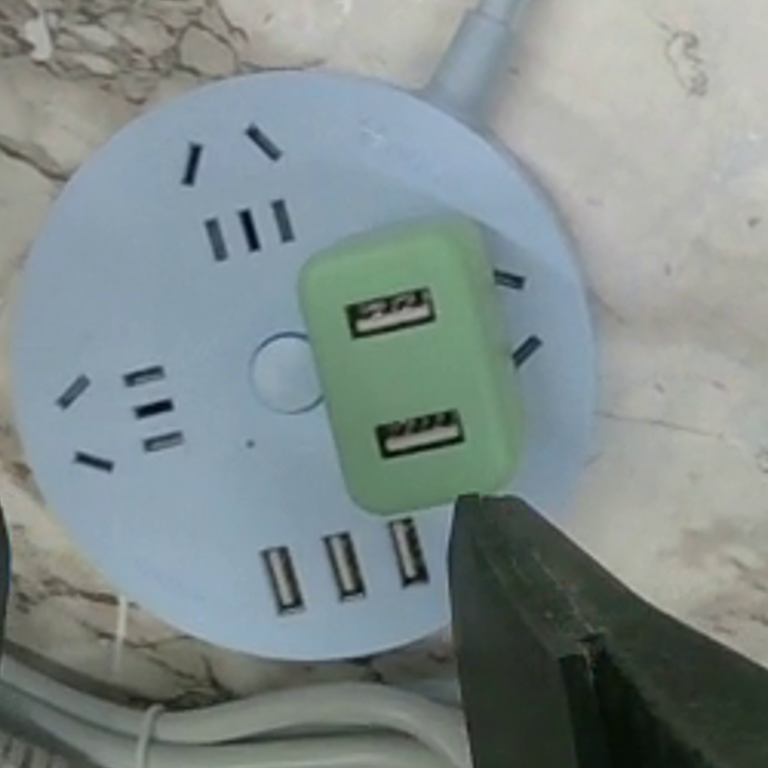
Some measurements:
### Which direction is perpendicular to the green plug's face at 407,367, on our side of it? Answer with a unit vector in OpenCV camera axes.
(-0.12, 0.15, -0.98)

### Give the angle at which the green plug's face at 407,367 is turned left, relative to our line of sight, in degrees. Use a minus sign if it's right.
6

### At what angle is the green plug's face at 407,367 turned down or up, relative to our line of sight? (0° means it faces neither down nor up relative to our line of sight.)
down by 8°

